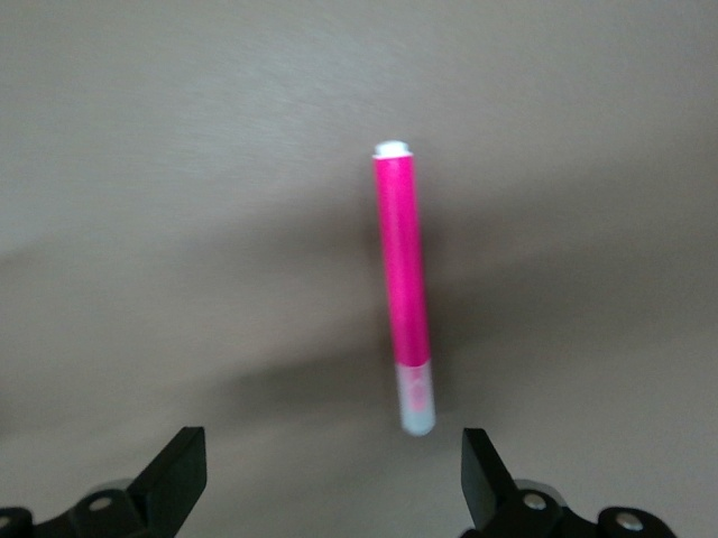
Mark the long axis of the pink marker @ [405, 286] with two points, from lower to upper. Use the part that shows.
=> [419, 435] and [390, 141]
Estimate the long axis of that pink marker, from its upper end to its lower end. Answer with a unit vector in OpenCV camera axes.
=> [0.13, 0.95, 0.30]
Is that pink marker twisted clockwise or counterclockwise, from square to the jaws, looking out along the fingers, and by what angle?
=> Counterclockwise by 6 degrees.
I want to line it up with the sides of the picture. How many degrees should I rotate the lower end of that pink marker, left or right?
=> Turn it left by 6 degrees.
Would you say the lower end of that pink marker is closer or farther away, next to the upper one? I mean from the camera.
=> Farther away.
